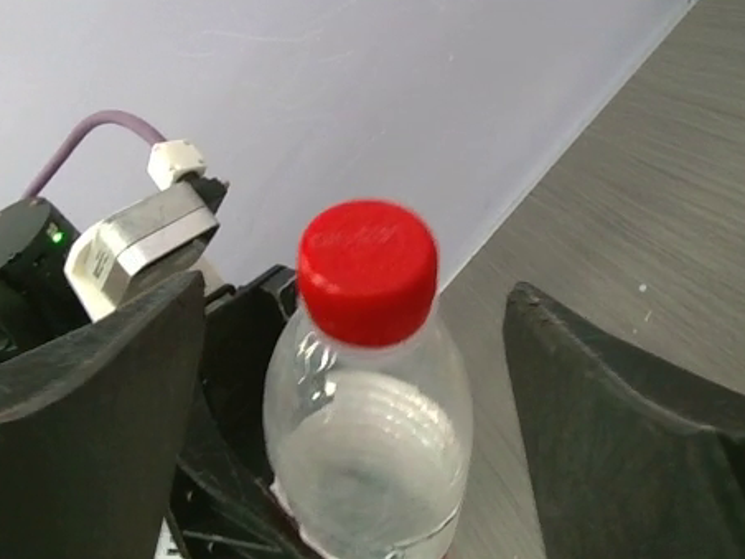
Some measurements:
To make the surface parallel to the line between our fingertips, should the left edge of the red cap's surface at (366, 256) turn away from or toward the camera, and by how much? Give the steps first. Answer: Normal (right, down, forward): (-0.06, -0.57, -0.82)
Line between the fingertips: (1.00, 0.01, 0.02)
Result: turn it 4° toward the camera
